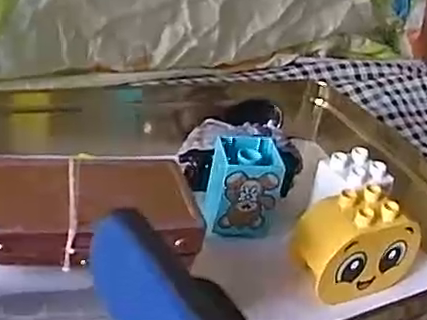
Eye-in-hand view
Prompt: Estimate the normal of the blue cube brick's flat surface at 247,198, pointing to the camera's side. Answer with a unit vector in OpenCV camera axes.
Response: (0.17, 0.48, -0.86)

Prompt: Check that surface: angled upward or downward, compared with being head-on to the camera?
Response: down

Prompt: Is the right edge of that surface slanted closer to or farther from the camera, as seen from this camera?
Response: farther

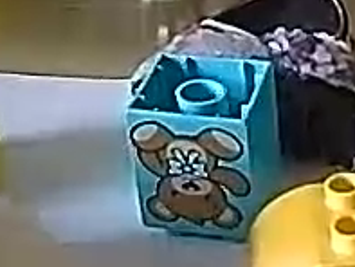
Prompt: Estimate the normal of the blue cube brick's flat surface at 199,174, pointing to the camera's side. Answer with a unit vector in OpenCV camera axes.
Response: (-0.27, 0.52, -0.81)

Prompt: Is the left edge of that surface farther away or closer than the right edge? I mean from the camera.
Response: farther away

